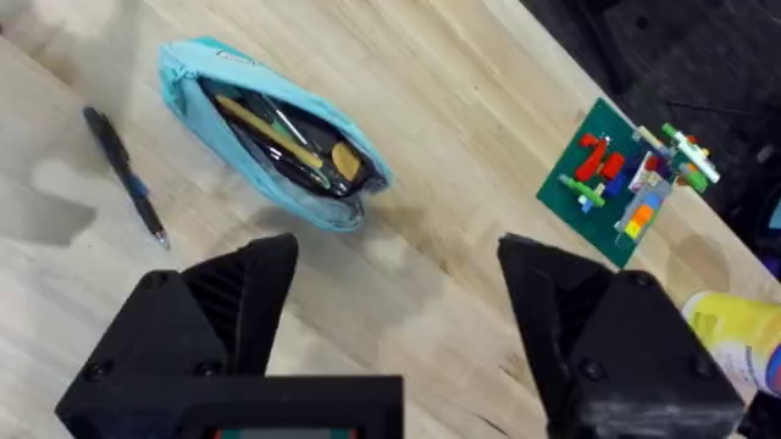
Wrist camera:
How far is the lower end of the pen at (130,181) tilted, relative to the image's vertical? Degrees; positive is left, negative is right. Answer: -28
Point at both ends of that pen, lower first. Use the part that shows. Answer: (167,249) and (90,106)
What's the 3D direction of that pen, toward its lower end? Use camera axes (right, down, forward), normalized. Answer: [0.42, 0.90, 0.12]
